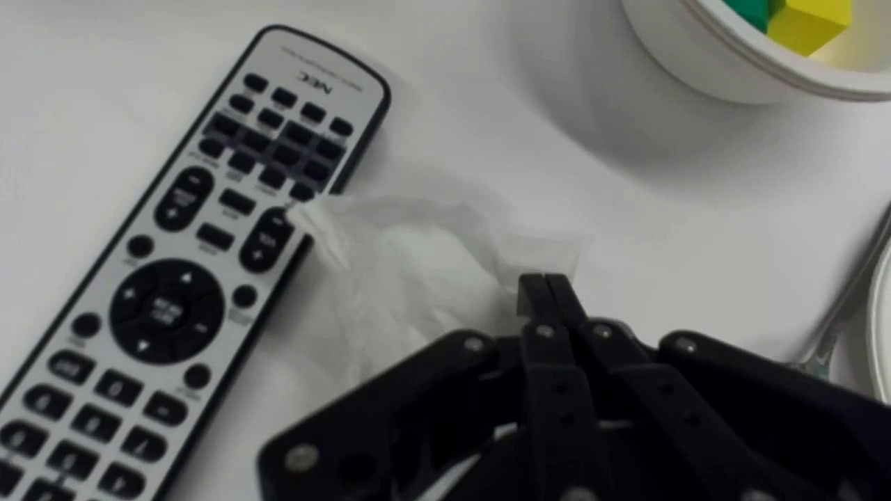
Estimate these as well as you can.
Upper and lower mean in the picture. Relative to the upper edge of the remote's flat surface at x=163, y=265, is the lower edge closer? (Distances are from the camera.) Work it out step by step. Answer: Normal (right, down, forward): [0.21, -0.23, -0.95]
Result: yes
